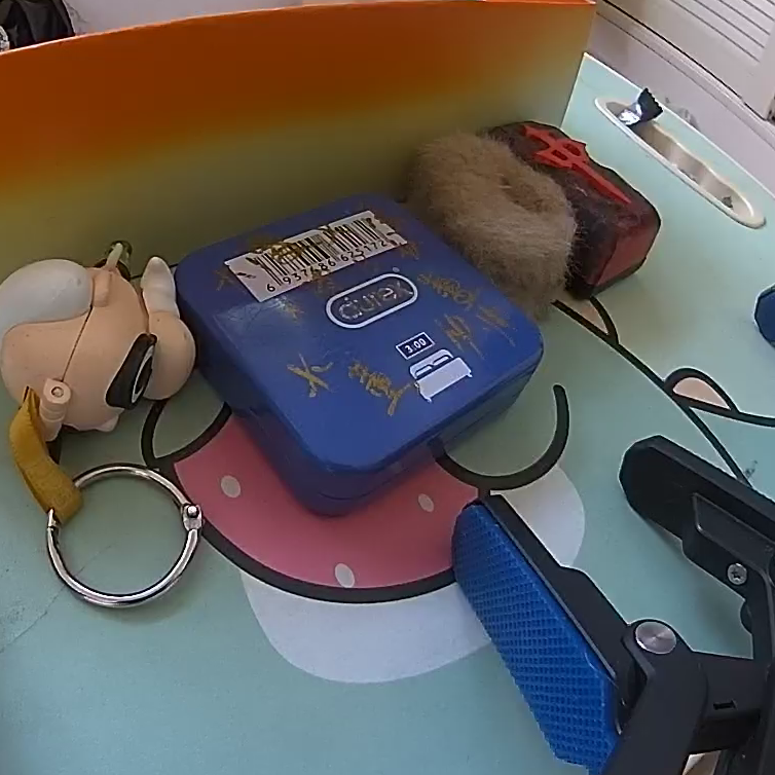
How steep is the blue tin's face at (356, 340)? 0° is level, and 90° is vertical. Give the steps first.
Normal (right, down, forward): [0.25, -0.57, -0.78]
Up: [0.25, -0.60, -0.75]
Result: 2 degrees.
